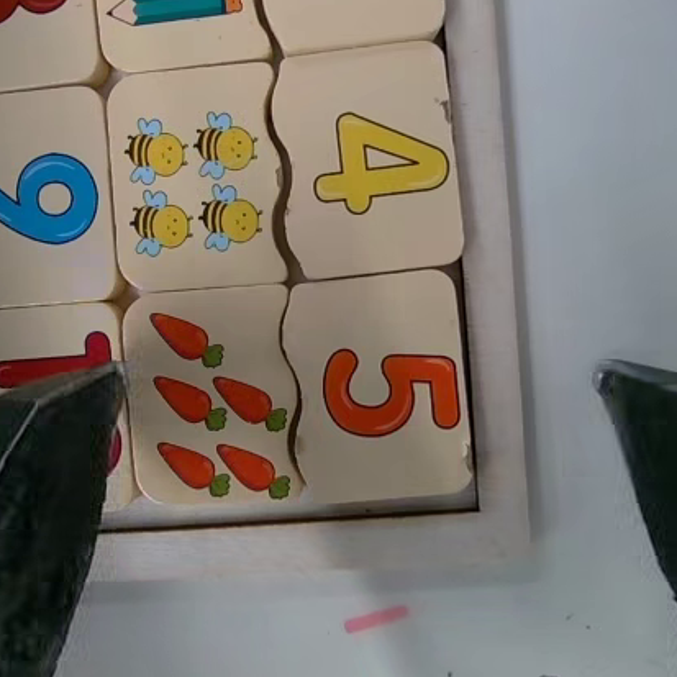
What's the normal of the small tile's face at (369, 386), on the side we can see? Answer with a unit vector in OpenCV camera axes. (0.04, 0.08, -1.00)
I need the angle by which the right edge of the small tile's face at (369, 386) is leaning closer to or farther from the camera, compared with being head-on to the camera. Farther by 5 degrees.
